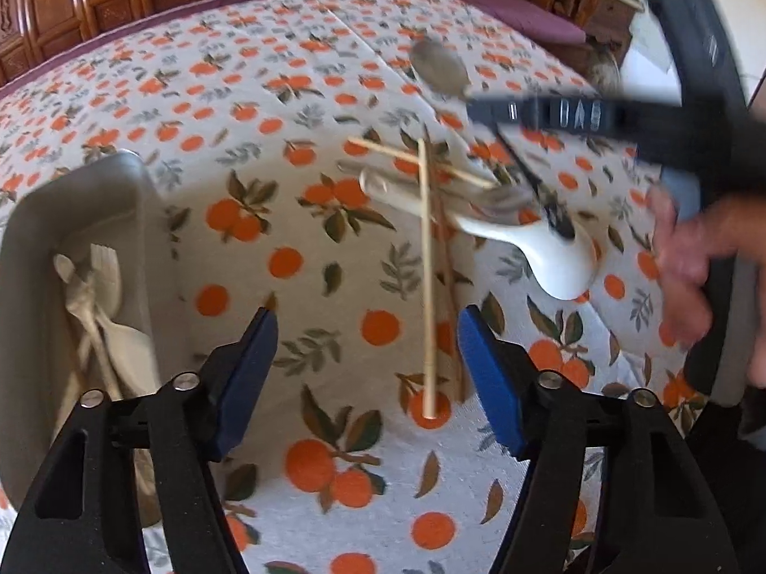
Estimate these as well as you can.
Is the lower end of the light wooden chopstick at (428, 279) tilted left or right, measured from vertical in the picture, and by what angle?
Right by 2 degrees

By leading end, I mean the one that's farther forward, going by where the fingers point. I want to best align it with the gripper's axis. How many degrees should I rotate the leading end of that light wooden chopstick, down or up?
Turn it down by 38 degrees

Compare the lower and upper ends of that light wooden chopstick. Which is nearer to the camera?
The lower end

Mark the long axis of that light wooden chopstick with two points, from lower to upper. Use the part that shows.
(429, 418) and (421, 139)

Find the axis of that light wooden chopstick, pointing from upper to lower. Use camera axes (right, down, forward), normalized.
x=-0.04, y=0.89, z=-0.45

